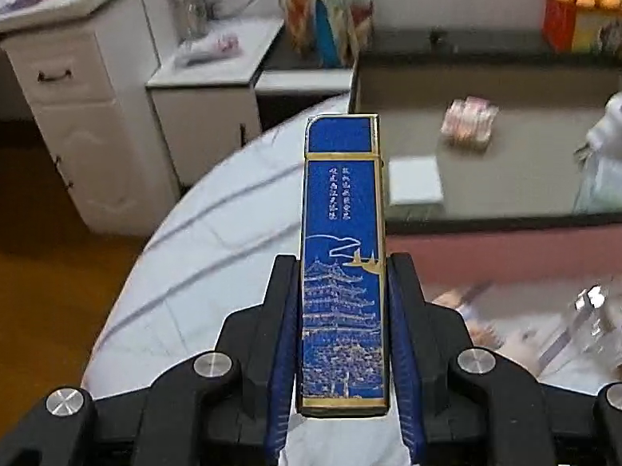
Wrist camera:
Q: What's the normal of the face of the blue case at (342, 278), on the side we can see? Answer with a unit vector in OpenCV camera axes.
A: [-0.09, -0.44, -0.90]
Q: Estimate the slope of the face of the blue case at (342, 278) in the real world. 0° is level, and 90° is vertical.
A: 19°
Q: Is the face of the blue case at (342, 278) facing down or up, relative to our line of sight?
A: up
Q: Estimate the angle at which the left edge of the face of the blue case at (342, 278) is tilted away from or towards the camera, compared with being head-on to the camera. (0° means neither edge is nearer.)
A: away by 2°
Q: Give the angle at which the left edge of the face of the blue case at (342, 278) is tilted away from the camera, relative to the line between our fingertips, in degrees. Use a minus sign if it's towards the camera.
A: 3
